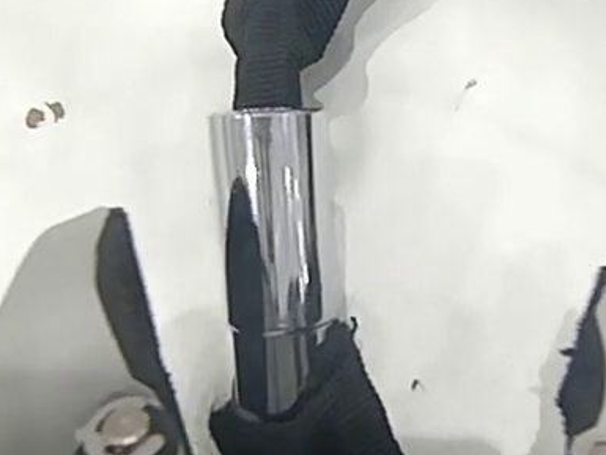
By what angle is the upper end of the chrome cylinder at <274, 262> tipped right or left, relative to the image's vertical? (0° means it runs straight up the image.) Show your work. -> Ends: upper <261, 109>; lower <287, 414>
Result: 5 degrees left
